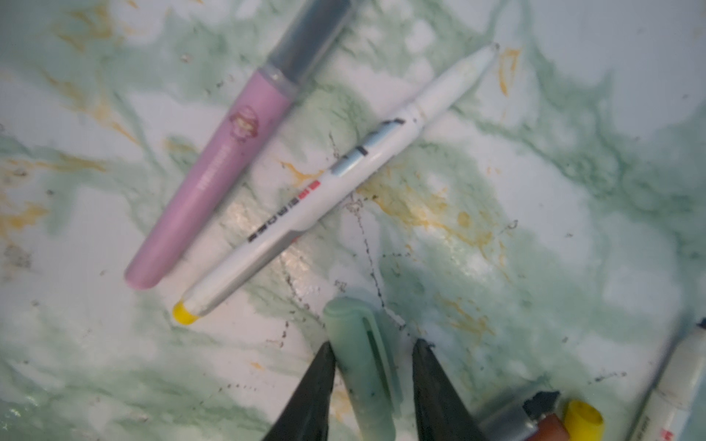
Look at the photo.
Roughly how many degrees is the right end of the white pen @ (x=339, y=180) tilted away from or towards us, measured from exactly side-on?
Towards by 15 deg.

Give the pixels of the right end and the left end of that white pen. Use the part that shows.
(x=498, y=46) and (x=175, y=319)

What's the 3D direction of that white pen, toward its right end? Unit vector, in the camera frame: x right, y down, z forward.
(0.78, -0.60, -0.20)

